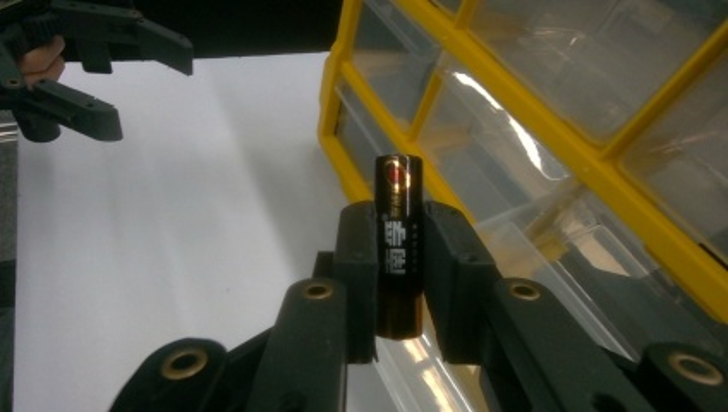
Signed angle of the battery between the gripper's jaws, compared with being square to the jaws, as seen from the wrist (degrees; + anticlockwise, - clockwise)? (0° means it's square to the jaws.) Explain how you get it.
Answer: Ends: upper [401, 155]; lower [401, 338]
Axis, lower to upper (right, down, forward): [0.01, -0.99, 0.11]
Fingers: [-0.01, -0.31, 0.95]
Result: 0
